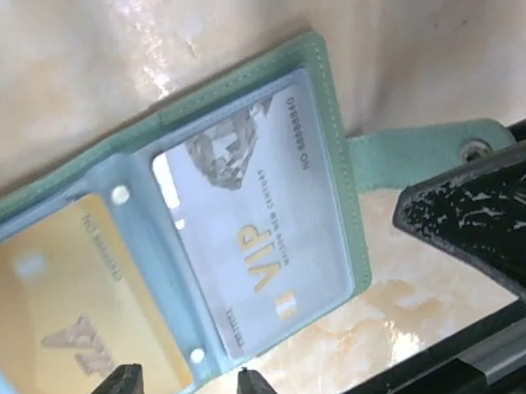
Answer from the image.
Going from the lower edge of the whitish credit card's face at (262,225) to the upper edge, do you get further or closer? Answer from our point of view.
closer
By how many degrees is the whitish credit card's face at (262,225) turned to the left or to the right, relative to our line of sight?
right by 32°
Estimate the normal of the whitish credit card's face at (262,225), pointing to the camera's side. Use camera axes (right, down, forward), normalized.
(0.51, 0.28, -0.81)
